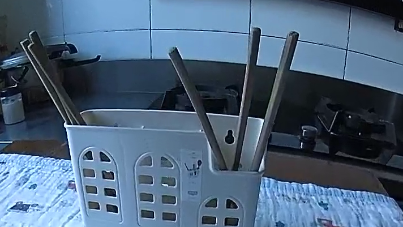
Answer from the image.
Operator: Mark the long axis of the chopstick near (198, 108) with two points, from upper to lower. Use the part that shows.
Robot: (171, 47) and (224, 170)
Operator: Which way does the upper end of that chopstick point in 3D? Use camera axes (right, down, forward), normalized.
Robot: x=-0.30, y=-0.74, z=-0.61
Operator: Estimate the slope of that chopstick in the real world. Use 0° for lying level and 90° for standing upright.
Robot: 58°
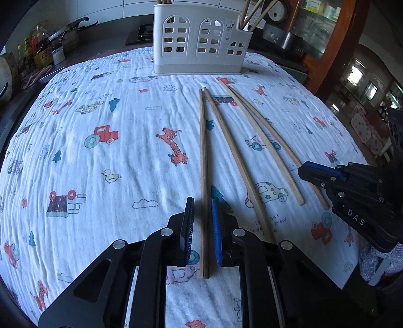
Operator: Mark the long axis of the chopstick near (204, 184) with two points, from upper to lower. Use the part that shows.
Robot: (202, 88) and (206, 278)
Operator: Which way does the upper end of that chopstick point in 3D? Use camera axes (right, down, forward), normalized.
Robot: x=-0.01, y=-0.84, z=0.54
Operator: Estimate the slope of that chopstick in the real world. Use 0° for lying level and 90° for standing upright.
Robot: 1°
